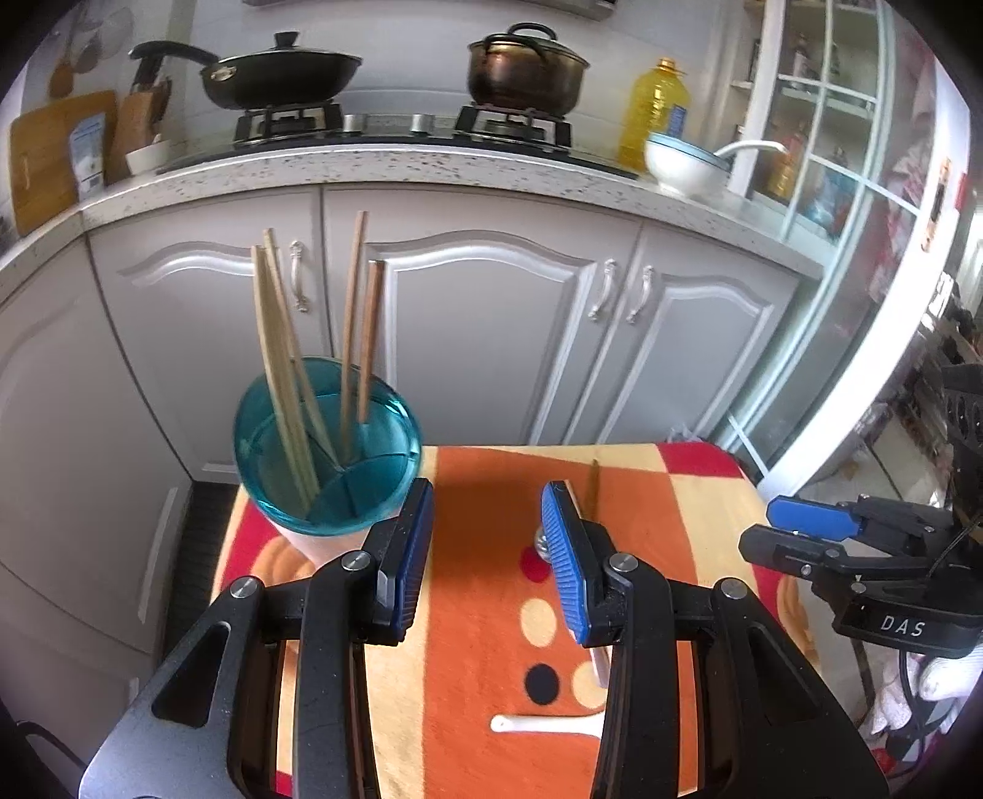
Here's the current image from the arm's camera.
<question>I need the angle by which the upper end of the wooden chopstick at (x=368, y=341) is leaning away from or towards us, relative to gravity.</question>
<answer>18° away from us</answer>
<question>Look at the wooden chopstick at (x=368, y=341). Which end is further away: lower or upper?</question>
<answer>the lower end</answer>
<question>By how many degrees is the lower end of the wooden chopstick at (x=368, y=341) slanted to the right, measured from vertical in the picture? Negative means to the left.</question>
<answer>-6</answer>
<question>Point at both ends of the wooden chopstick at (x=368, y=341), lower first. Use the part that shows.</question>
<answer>(x=361, y=424) and (x=378, y=260)</answer>
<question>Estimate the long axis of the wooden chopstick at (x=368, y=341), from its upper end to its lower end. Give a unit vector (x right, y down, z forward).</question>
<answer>[-0.20, 0.91, 0.37]</answer>
